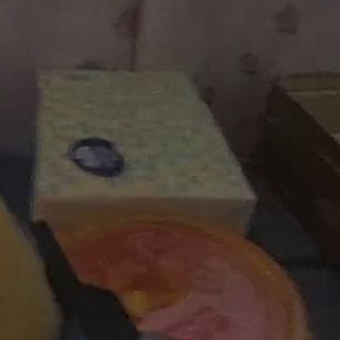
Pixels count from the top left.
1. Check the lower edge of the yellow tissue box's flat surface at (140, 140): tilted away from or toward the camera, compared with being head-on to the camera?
toward
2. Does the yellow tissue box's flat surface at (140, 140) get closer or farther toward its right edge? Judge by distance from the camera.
farther
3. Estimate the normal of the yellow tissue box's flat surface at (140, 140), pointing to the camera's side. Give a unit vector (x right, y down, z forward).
x=0.16, y=-0.84, z=-0.52
